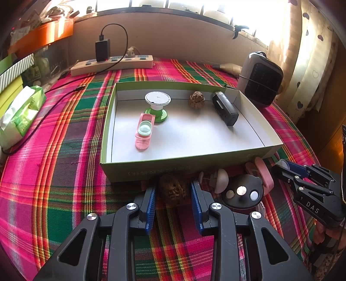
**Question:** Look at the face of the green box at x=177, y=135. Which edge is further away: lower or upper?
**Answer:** The upper edge

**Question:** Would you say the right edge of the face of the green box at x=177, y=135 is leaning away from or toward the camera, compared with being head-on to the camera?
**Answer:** Away from the camera

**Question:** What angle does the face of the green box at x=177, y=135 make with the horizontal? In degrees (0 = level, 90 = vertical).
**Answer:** 1 degree

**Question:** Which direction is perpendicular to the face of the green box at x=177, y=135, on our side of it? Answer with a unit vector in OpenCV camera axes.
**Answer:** x=0.17, y=-0.64, z=-0.75

